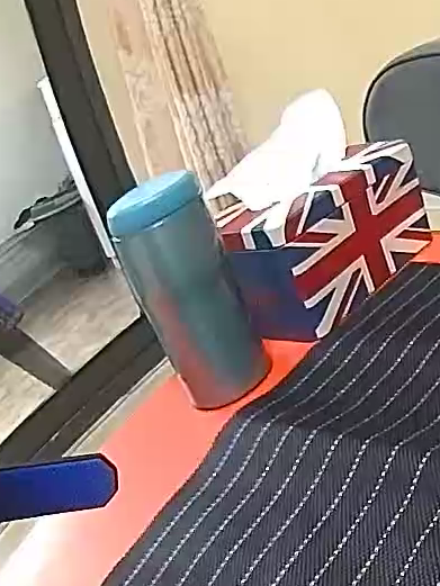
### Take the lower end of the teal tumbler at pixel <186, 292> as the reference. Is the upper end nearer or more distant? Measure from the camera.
nearer

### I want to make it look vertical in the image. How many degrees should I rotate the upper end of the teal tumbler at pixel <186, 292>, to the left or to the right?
turn it right by 20°

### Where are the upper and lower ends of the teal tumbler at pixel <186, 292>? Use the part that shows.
<148, 181> and <230, 402>

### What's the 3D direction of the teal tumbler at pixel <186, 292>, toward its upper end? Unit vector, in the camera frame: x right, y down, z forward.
(-0.35, -0.87, -0.34)

